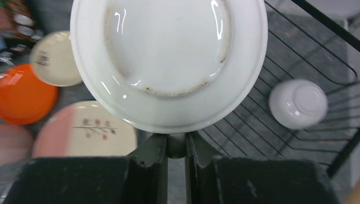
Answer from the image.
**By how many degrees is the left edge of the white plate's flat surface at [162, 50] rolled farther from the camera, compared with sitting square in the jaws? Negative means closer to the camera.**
0

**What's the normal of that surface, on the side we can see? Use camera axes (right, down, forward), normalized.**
(0.00, 0.08, -1.00)

